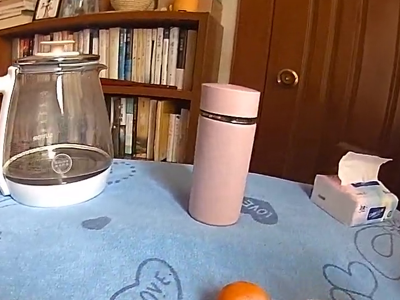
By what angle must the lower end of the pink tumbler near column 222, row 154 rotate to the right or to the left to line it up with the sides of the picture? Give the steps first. Ends: lower column 212, row 225; upper column 230, row 84
Result: turn it 7 degrees to the right
